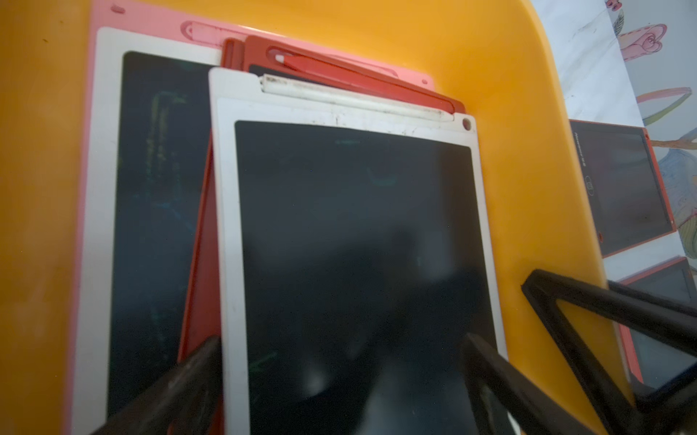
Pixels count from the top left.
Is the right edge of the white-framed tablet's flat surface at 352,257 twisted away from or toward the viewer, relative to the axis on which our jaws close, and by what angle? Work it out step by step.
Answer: Normal (right, down, forward): (0.42, -0.11, -0.90)
Line between the fingertips: (1.00, 0.00, 0.01)
Result: 24 degrees away from the viewer
